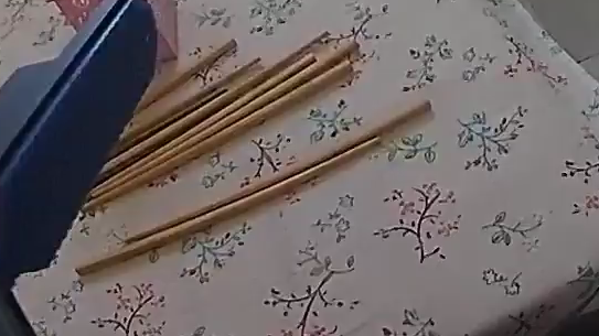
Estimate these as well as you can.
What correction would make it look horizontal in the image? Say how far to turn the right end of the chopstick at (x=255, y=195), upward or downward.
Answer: turn it 25 deg downward
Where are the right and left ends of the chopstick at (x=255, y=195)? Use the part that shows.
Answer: (x=430, y=105) and (x=75, y=269)
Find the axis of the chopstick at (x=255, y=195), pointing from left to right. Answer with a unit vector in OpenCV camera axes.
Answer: (0.88, -0.47, 0.00)
